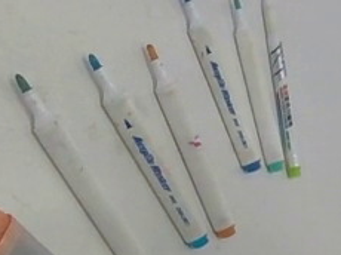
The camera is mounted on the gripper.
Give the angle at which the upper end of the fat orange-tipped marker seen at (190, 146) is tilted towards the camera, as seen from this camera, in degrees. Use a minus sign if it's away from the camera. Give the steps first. Ends: upper (147, 45); lower (228, 236)
Axis, lower to upper (right, down, forward): (-0.40, -0.90, -0.16)
Result: 12
